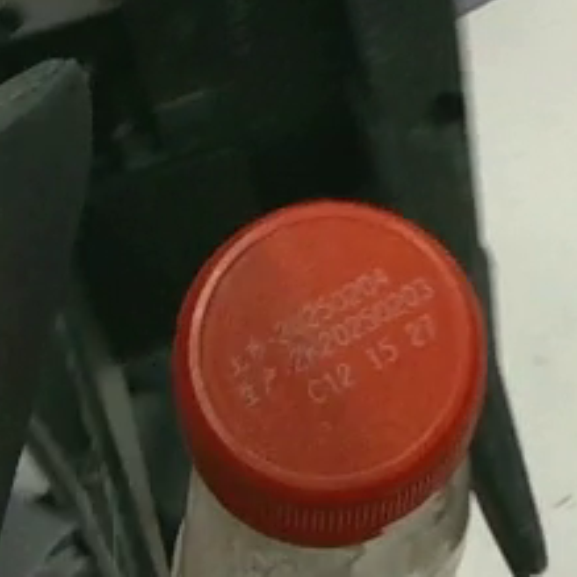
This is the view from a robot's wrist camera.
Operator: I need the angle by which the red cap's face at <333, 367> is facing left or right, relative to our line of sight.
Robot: 1° left
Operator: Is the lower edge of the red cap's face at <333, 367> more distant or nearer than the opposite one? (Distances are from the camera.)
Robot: nearer
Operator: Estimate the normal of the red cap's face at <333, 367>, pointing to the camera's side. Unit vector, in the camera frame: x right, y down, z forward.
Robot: x=-0.05, y=-0.35, z=-0.94
